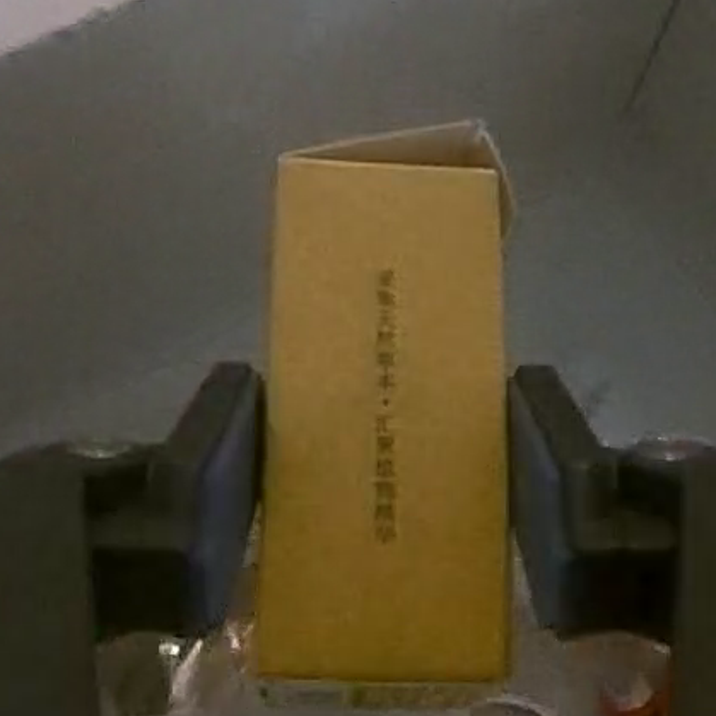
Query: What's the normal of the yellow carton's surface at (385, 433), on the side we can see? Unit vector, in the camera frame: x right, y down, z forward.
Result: x=0.03, y=-0.37, z=-0.93
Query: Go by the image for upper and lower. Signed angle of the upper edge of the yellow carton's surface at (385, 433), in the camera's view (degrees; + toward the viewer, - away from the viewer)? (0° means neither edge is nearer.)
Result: -18
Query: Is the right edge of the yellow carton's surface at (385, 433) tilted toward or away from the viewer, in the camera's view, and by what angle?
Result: Away from the viewer by 3°.
